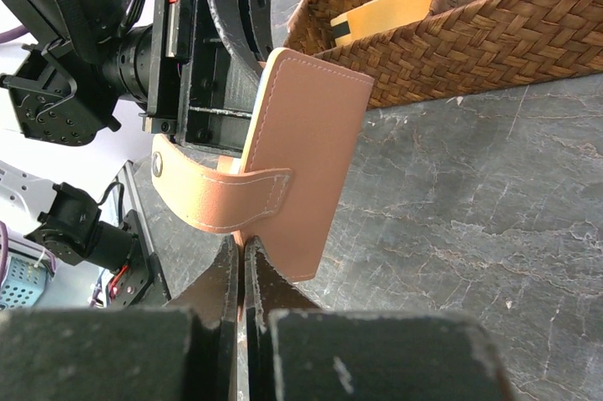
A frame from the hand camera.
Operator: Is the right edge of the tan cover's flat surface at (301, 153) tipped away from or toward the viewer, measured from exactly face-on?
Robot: Away from the viewer
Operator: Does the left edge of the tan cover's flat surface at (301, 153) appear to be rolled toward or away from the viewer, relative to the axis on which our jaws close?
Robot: Toward the viewer
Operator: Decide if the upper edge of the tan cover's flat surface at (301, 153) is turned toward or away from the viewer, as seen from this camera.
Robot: Toward the viewer
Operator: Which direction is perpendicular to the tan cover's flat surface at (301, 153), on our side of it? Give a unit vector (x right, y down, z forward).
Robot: [0.53, 0.34, -0.78]
